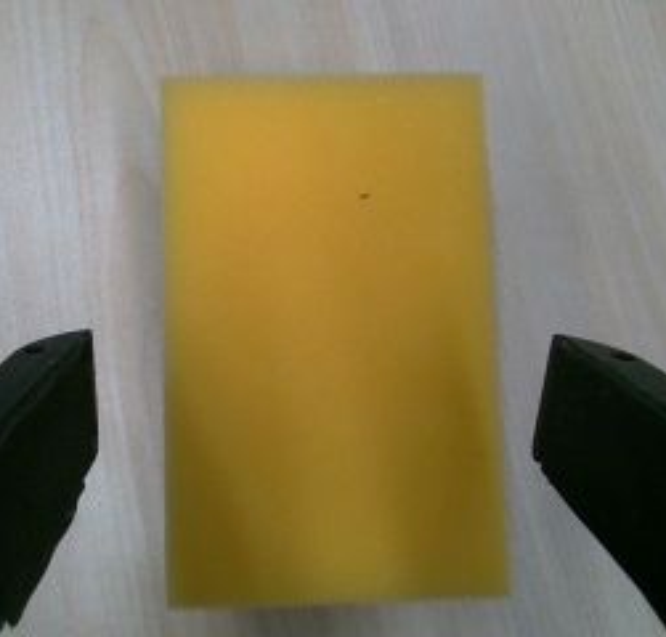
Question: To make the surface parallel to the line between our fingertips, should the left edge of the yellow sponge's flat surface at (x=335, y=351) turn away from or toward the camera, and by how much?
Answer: 0°

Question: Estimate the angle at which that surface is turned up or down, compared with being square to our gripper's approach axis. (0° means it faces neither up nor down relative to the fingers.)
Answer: up by 22°

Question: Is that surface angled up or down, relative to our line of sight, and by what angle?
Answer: up by 1°

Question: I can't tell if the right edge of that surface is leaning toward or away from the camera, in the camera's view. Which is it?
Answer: away from the camera

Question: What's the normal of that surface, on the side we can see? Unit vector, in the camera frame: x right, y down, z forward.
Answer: x=0.14, y=-0.07, z=-0.99

